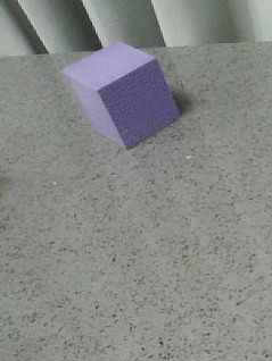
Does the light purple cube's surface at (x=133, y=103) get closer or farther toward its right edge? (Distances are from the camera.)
Farther.
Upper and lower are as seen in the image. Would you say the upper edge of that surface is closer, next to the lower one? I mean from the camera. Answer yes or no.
Yes.
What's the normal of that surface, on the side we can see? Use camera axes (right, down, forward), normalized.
x=0.51, y=0.33, z=-0.79
